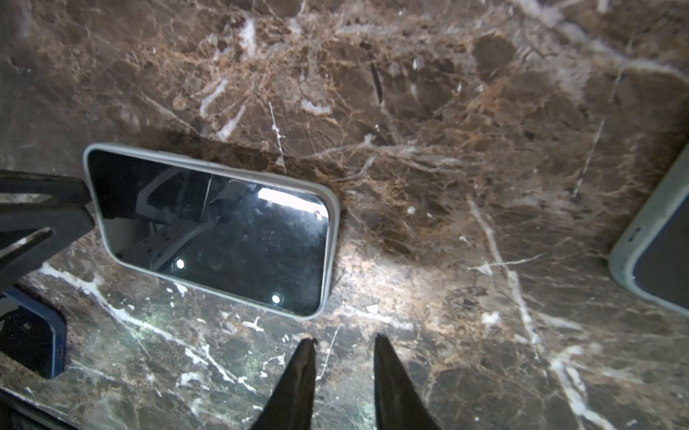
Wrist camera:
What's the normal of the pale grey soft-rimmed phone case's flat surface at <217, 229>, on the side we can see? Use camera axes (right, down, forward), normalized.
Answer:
x=-0.19, y=0.29, z=-0.94
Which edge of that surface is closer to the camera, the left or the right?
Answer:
right
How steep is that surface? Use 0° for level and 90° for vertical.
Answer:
3°
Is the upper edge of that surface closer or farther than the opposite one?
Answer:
closer
